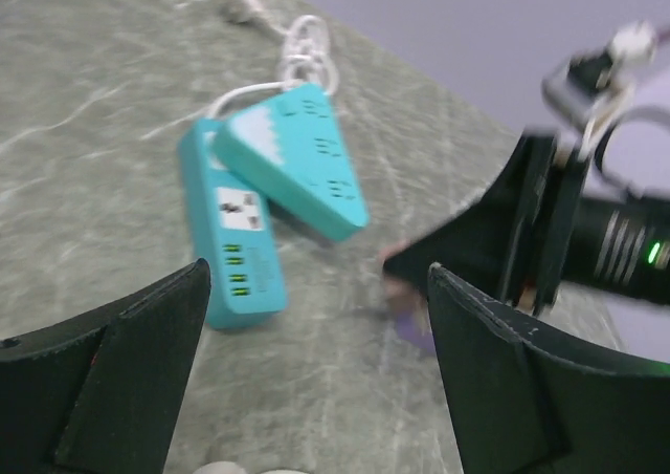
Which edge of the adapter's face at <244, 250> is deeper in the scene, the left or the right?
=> The right edge
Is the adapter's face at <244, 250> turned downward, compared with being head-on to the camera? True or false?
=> False
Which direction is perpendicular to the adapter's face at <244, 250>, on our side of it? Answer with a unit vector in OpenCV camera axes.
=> [0.64, -0.43, -0.64]
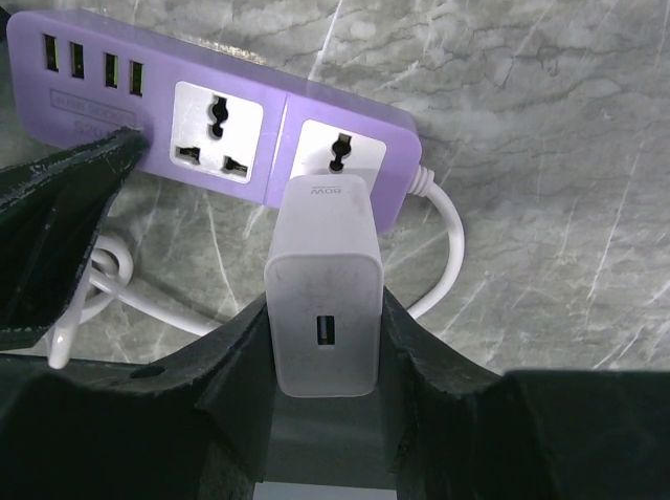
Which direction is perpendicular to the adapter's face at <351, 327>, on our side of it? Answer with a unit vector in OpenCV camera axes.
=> [0.00, 0.49, -0.87]
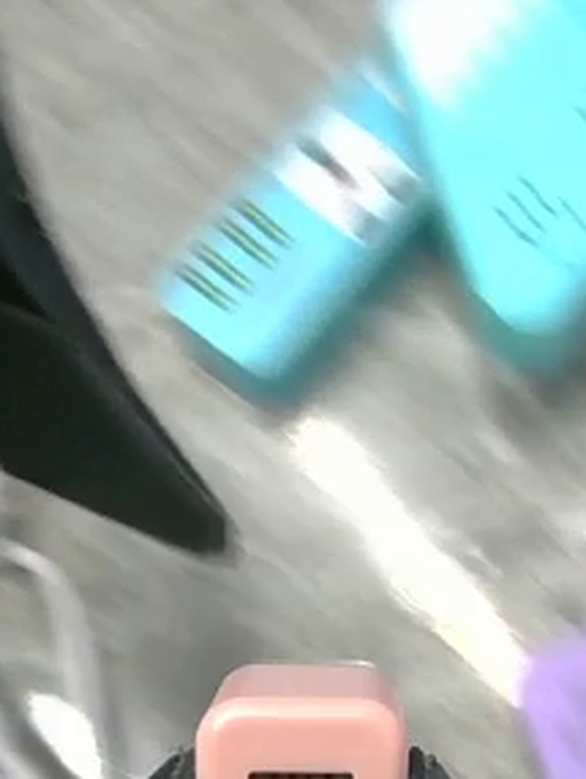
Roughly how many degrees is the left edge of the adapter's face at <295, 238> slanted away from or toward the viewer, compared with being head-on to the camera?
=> 9 degrees away from the viewer
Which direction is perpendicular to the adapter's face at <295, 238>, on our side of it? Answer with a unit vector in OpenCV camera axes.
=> [-0.14, -0.41, -0.90]
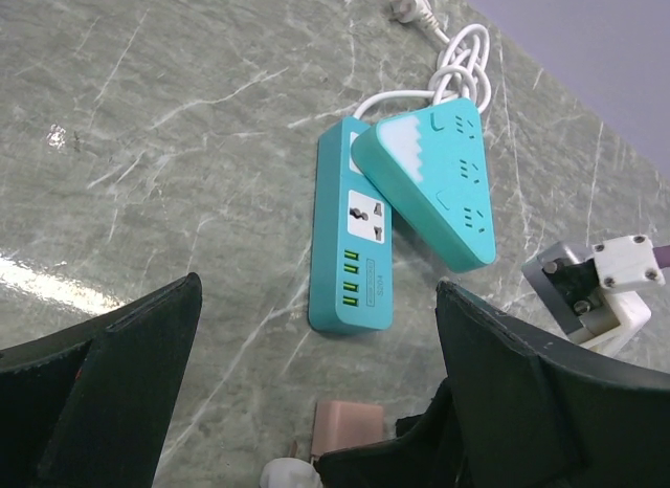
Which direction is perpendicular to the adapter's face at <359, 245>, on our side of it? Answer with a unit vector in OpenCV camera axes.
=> [0.57, -0.27, -0.77]
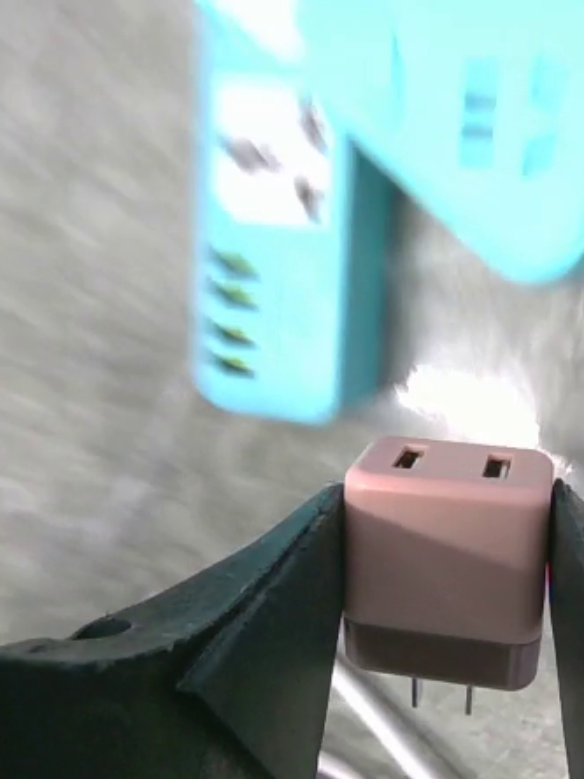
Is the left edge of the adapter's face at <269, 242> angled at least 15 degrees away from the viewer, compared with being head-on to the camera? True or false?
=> True
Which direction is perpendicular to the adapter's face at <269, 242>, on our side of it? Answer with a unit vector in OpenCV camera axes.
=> [-0.49, 0.17, -0.86]
